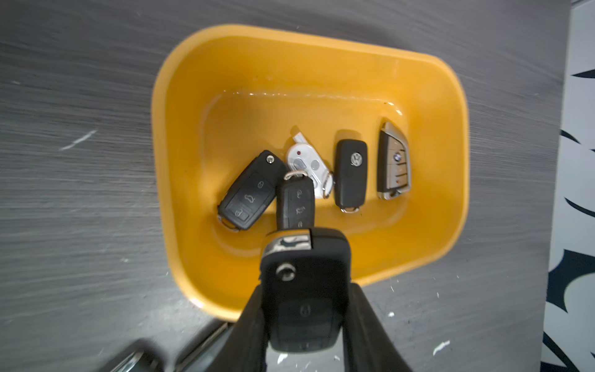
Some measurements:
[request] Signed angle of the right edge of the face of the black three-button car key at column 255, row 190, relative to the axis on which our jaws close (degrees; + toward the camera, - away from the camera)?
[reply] -22
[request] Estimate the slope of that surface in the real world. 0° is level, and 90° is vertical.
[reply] 2 deg
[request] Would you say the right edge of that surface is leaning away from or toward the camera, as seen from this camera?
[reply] away
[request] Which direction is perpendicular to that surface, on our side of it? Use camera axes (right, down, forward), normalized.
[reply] x=0.36, y=0.04, z=-0.93
